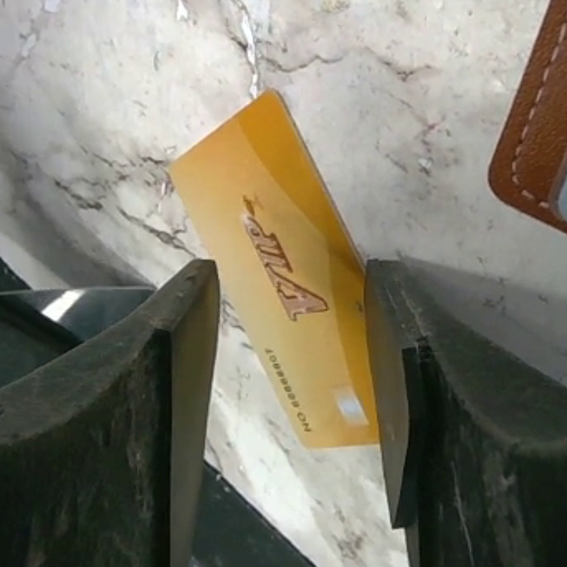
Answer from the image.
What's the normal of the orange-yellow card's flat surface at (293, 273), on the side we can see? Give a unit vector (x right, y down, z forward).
[-0.71, 0.41, -0.58]
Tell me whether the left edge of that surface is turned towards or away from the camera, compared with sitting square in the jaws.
Away
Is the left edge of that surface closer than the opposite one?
No
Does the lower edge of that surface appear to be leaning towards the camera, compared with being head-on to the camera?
No
